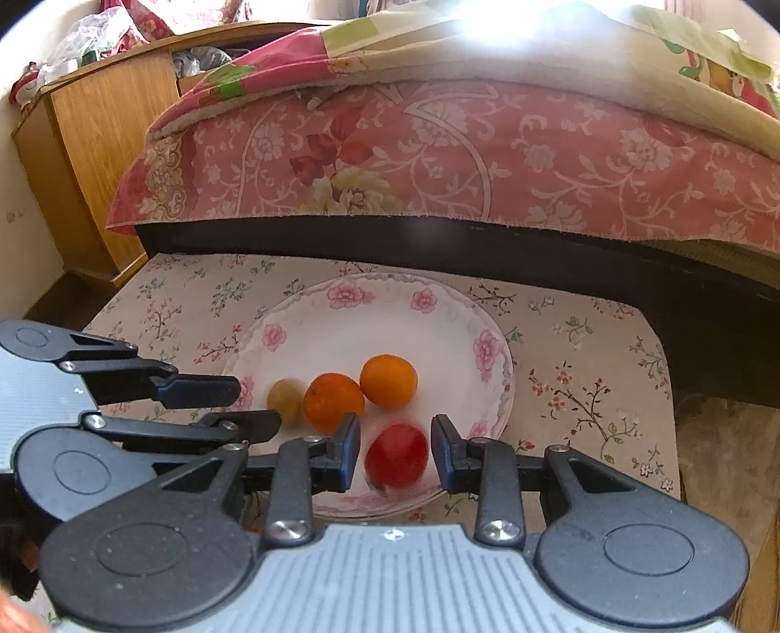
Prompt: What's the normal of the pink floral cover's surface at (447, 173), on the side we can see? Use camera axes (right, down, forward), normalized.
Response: (-0.36, 0.36, -0.86)

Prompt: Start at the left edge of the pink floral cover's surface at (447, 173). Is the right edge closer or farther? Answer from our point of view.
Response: Closer.

